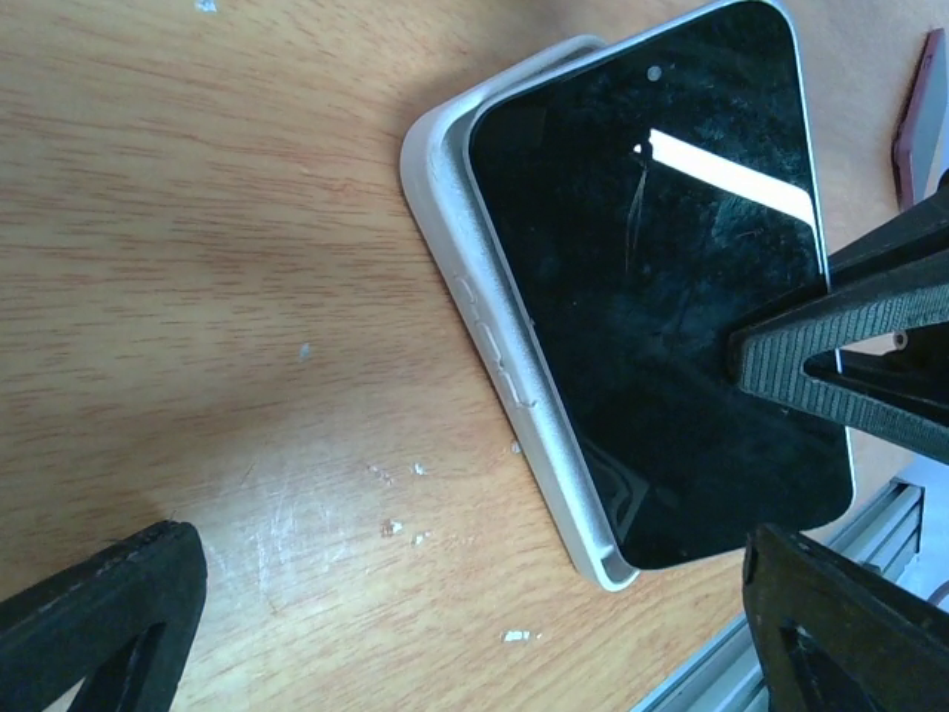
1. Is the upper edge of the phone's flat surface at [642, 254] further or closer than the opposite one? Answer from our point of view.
Closer.
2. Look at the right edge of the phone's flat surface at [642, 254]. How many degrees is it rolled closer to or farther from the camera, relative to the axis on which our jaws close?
3° farther.
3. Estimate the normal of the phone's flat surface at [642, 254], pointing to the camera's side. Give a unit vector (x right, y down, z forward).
(0.04, 0.42, -0.91)
